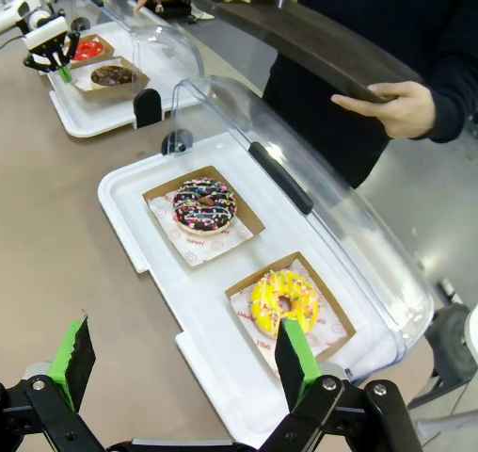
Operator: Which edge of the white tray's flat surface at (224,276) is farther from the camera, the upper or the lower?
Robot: The upper edge.
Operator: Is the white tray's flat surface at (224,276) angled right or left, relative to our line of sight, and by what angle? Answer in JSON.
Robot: {"direction": "right", "degrees": 12}
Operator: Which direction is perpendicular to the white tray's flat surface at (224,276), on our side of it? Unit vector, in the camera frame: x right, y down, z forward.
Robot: [0.21, -0.53, -0.82]
